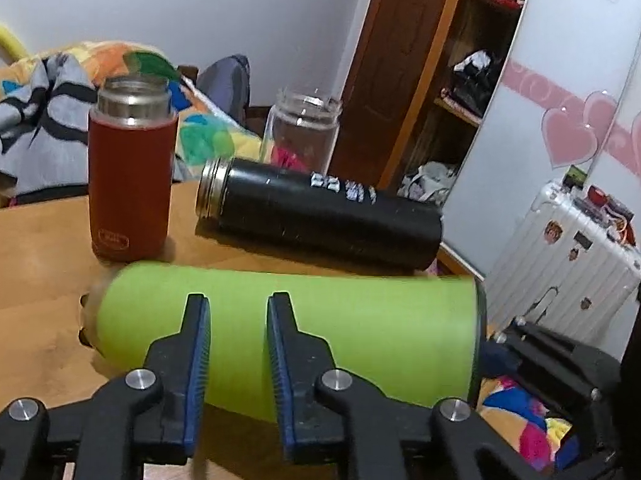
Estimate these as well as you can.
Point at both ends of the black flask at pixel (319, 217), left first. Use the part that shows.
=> (197, 190) and (440, 245)
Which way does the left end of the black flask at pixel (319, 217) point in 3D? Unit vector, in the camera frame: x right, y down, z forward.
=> [-0.96, -0.21, -0.20]
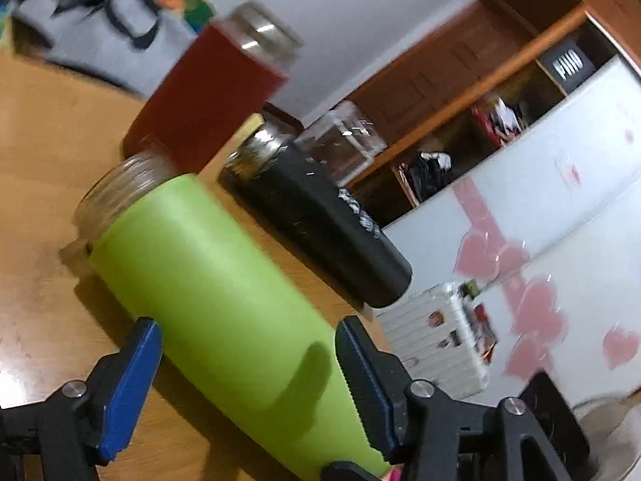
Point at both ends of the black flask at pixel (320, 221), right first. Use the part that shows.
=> (397, 299) and (240, 145)
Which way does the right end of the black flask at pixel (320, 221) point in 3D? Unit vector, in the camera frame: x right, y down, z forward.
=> [0.65, 0.61, 0.45]
